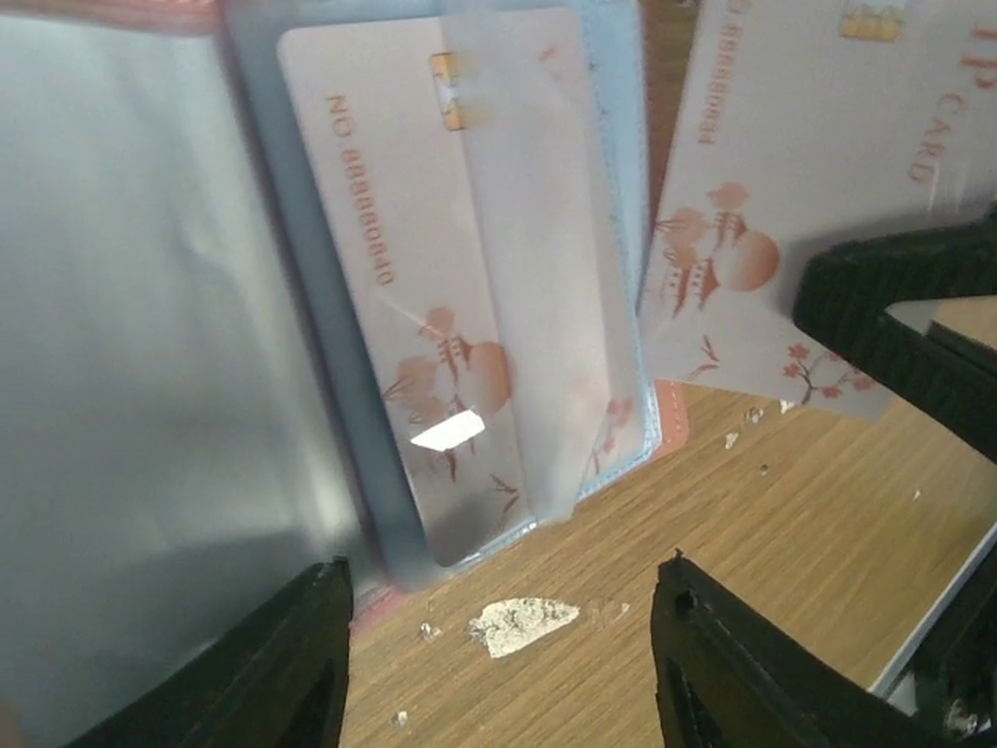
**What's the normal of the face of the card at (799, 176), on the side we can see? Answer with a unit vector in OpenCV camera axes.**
[-0.39, 0.45, -0.80]

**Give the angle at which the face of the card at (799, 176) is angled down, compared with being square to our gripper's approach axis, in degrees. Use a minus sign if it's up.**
4

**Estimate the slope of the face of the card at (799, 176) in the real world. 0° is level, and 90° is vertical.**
61°

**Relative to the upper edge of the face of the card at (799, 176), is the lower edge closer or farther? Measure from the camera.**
farther

